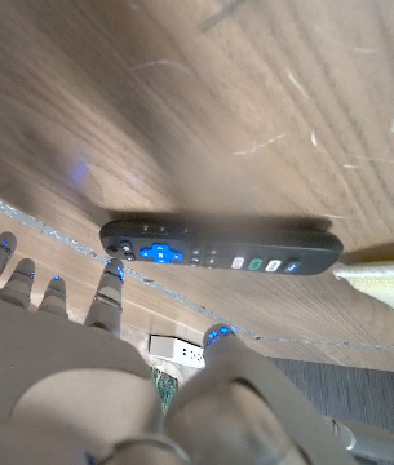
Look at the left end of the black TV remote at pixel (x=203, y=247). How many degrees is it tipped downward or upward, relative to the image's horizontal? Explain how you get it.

Ends: left (x=100, y=238); right (x=340, y=260)
Result: Up by 5 degrees.

